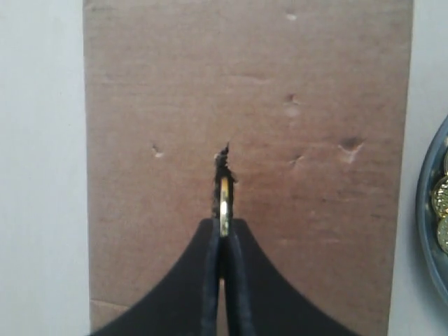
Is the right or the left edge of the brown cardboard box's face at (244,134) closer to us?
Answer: right
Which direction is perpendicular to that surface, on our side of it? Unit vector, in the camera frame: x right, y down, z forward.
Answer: (-0.30, 0.13, -0.95)
